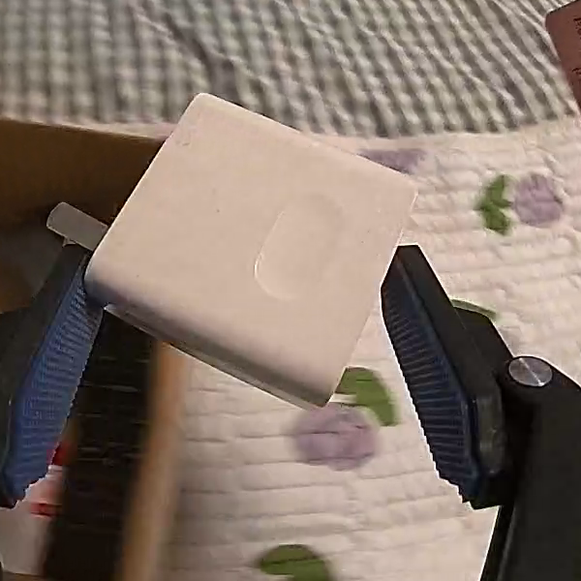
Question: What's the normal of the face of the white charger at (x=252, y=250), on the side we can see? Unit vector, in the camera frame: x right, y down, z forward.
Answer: (0.13, -0.24, -0.96)

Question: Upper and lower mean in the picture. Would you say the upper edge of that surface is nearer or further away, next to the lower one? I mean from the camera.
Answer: further away

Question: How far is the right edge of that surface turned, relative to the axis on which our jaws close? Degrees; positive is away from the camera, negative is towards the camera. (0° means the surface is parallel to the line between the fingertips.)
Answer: 2

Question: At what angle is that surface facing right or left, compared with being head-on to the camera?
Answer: 4 degrees right

